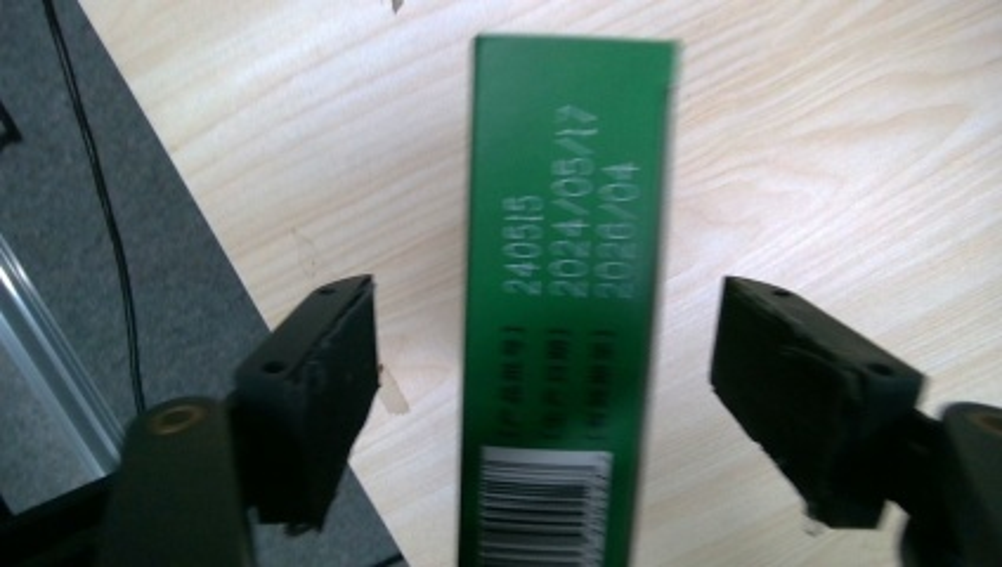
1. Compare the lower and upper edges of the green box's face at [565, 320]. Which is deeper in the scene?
Lower.
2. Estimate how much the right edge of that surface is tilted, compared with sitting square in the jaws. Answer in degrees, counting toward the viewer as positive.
1
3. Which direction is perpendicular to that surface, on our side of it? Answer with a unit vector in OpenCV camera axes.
(-0.01, 0.18, -0.98)
